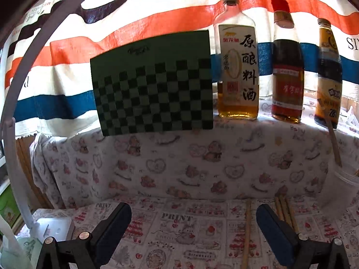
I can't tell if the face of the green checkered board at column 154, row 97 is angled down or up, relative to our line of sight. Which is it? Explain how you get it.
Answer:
Normal (right, down, forward): (-0.16, 0.37, -0.91)
Result: down
